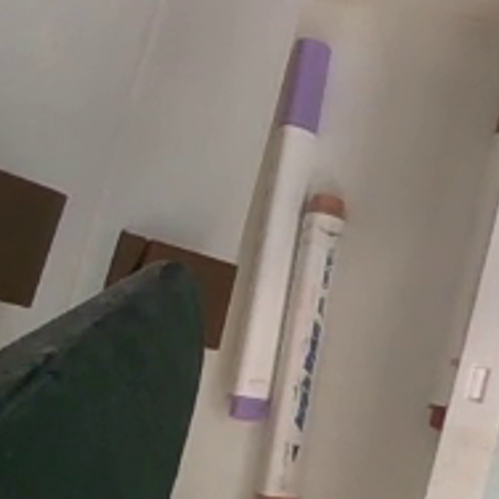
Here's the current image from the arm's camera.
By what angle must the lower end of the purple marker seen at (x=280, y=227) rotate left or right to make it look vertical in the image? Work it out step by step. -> Ends: lower (x=244, y=419); upper (x=315, y=40)
Result: turn it 11 degrees right
